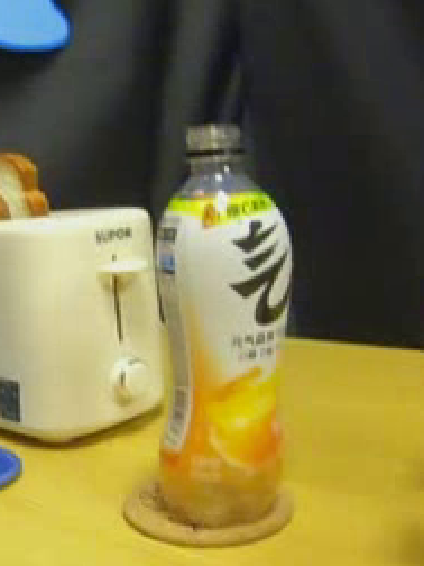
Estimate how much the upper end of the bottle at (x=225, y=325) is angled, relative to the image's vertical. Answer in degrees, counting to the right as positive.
-1
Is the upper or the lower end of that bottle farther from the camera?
lower
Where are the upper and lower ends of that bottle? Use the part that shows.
(x=210, y=124) and (x=215, y=526)
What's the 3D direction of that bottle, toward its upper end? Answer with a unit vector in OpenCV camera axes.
(-0.03, -0.99, -0.10)
